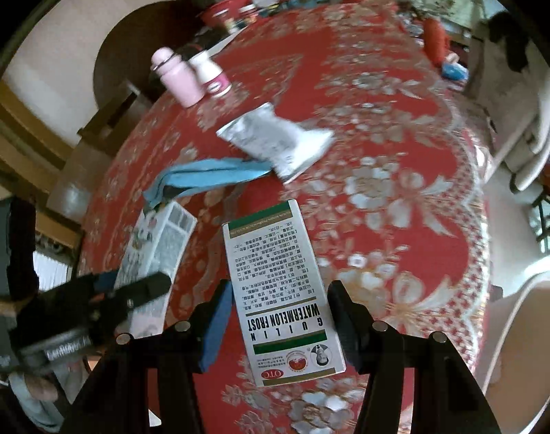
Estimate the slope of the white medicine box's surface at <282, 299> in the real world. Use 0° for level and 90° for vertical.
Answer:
5°.
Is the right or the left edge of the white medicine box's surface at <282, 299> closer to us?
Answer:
Right.
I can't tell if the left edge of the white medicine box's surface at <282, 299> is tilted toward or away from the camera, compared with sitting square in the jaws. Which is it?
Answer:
Away.
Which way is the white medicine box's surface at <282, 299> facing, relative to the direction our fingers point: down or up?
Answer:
Up.
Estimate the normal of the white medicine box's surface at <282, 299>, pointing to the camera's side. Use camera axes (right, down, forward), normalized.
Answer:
[-0.26, -0.42, -0.87]
